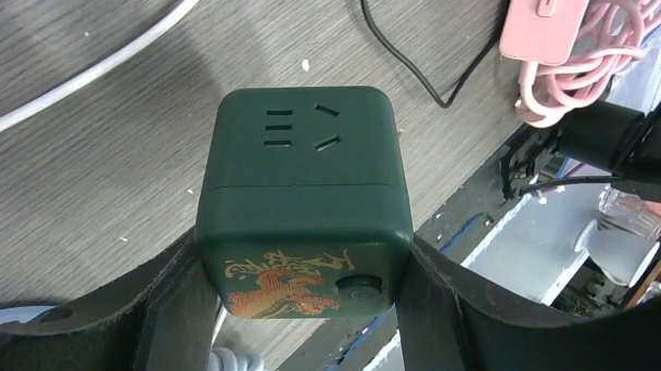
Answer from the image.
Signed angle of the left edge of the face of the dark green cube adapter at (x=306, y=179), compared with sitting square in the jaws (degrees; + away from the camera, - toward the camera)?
1
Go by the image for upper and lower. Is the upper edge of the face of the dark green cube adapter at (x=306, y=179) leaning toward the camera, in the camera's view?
no
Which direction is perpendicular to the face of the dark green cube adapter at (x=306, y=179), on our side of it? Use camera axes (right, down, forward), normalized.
(0.02, -0.63, -0.78)
